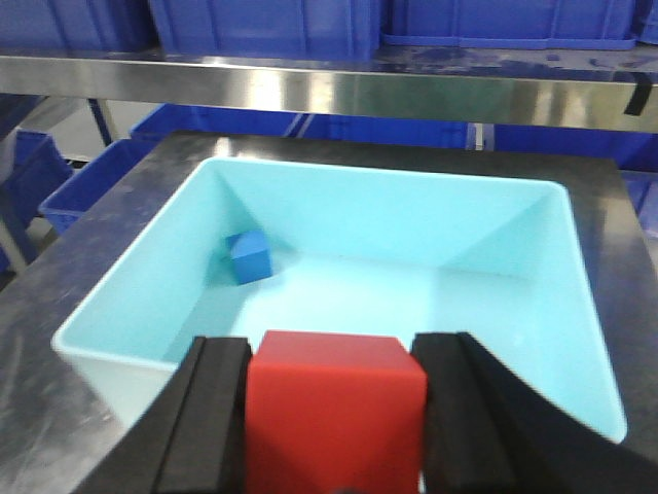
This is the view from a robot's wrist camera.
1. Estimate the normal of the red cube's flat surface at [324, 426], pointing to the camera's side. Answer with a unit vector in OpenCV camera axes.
(0.04, 0.24, -0.97)
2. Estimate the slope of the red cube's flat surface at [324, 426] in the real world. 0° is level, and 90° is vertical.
65°.
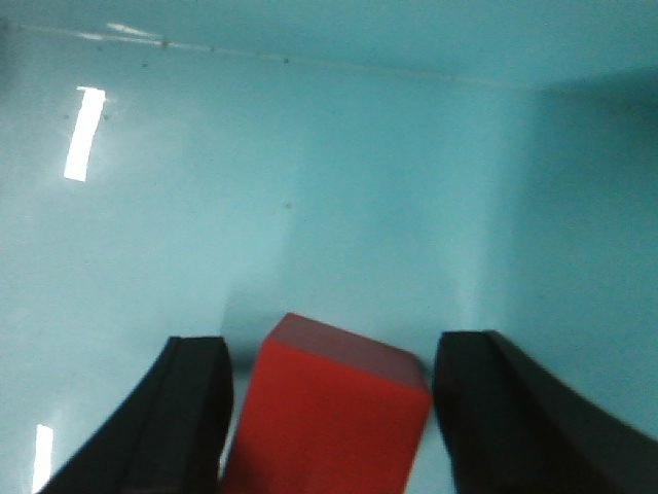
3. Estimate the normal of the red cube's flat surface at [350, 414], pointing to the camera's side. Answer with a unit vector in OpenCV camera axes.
(-0.07, 0.00, -1.00)
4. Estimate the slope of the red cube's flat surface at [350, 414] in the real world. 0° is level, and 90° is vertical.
1°.
